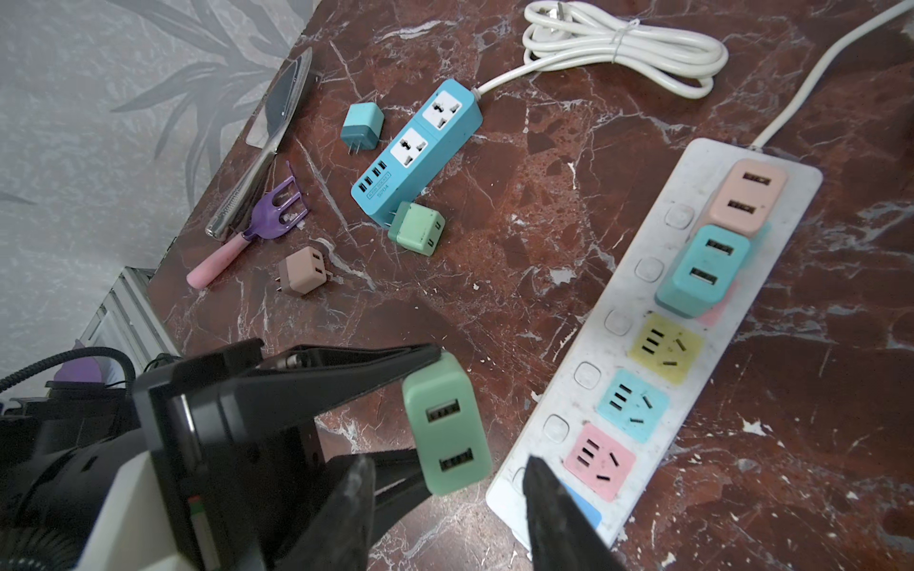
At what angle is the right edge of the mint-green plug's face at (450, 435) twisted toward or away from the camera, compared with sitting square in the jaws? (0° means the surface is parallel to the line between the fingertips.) 6 degrees away from the camera
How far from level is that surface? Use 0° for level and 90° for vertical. 32 degrees
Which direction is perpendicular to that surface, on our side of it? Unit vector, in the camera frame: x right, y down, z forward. [0.14, 0.01, -0.99]
